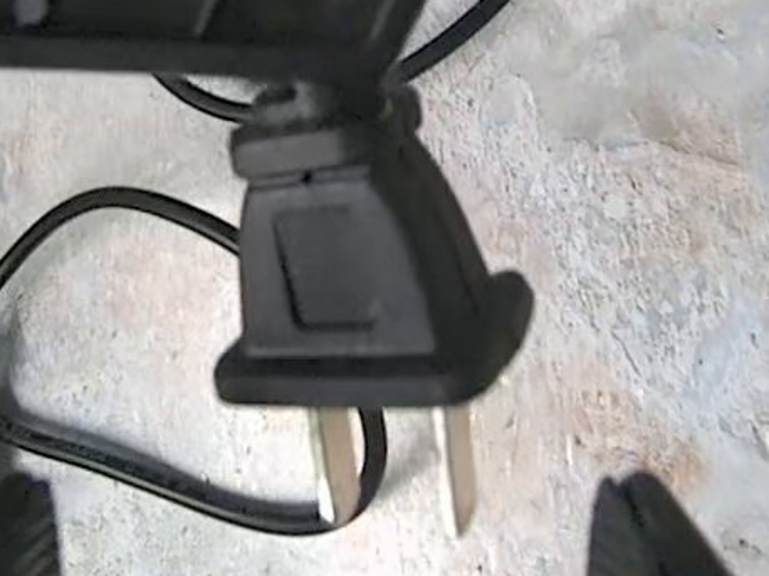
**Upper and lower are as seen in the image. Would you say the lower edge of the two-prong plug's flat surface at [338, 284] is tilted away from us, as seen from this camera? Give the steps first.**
Normal (right, down, forward): (-0.35, 0.28, -0.89)
Result: Yes

